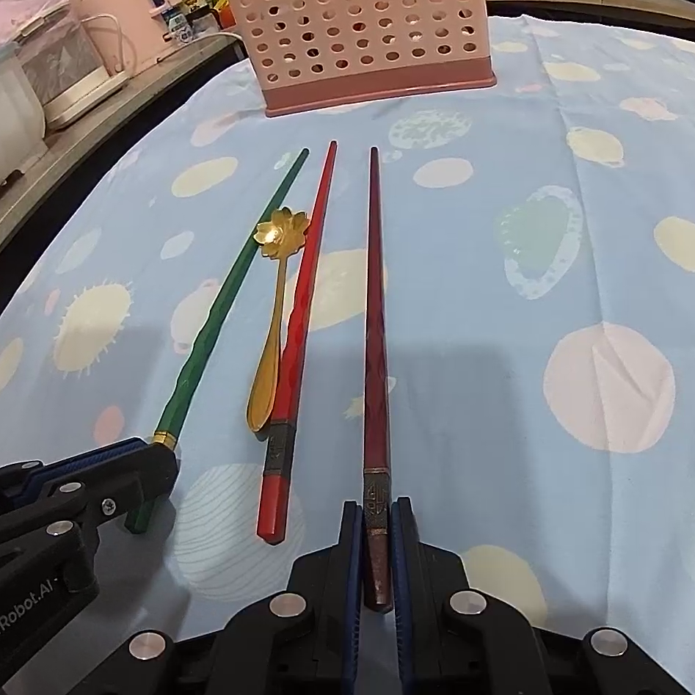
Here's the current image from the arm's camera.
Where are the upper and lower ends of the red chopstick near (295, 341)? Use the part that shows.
(334, 141) and (270, 543)

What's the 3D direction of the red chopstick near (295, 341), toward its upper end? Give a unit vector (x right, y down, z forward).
[0.06, -0.78, 0.62]

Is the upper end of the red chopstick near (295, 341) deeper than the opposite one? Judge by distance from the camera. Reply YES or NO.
YES

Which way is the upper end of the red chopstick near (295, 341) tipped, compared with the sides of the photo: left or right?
Right

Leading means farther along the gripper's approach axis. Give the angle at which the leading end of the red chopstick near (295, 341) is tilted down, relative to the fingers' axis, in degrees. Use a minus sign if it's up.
-44

